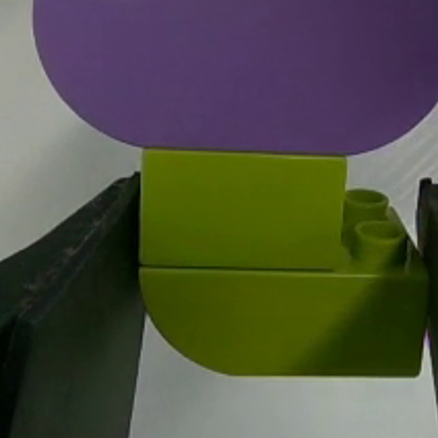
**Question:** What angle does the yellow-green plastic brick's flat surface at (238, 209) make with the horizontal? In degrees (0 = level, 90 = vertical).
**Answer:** 22 degrees

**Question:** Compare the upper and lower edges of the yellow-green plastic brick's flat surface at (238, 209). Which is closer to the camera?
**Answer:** The upper edge

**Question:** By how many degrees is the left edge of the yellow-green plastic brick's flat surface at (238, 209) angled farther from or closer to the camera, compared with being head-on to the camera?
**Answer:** 1 degree closer to the camera

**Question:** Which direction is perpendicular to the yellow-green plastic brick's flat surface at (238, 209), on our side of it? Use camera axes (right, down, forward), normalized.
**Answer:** (-0.01, 0.39, -0.92)

